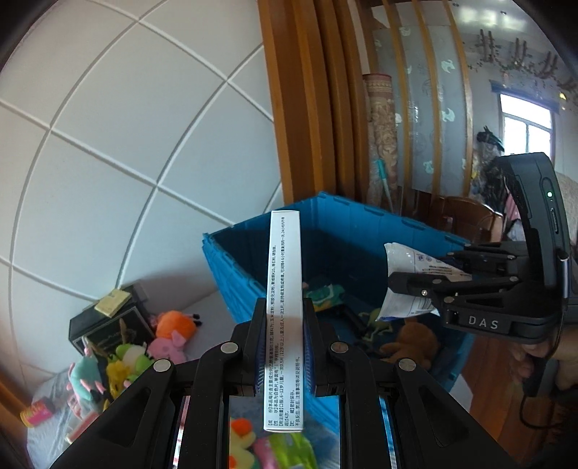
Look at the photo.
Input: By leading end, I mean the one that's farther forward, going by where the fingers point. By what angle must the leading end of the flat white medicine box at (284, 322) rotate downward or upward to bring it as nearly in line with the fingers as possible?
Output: turn it down by 45 deg
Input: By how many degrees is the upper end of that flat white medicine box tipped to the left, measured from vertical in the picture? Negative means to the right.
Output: -1
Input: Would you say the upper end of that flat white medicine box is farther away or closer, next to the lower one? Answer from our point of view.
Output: farther away
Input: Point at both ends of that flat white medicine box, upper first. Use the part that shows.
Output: (285, 210) and (283, 432)
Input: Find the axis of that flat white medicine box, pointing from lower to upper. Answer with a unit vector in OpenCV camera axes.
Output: (0.00, -0.84, 0.54)
